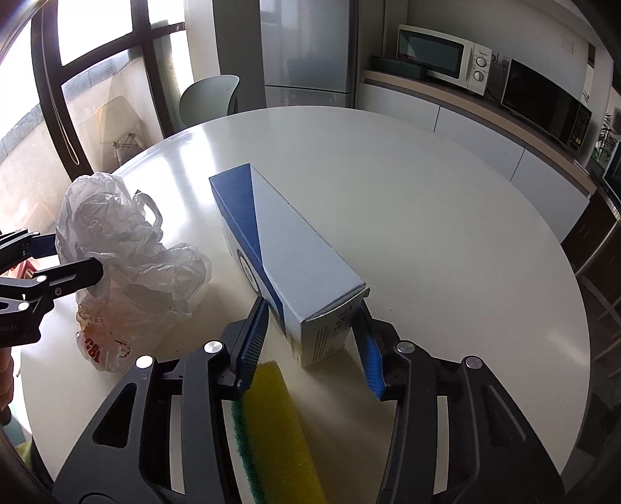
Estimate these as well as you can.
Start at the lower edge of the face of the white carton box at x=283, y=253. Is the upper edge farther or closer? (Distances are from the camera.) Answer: Farther
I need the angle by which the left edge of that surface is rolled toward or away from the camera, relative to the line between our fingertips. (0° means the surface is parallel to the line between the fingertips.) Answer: Away by 2 degrees
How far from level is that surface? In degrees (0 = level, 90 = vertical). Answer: 1 degree
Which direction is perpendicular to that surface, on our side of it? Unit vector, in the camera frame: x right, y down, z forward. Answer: x=-0.03, y=-0.62, z=-0.78
